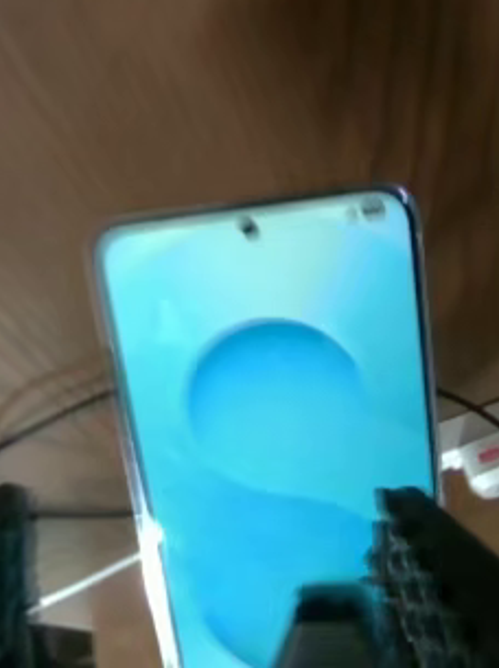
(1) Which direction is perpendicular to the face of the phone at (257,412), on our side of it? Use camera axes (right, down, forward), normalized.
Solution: (-0.02, 0.33, -0.94)
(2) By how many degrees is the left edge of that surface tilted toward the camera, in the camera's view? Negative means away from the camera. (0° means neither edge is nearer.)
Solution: -1
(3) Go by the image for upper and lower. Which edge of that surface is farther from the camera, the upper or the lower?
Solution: lower
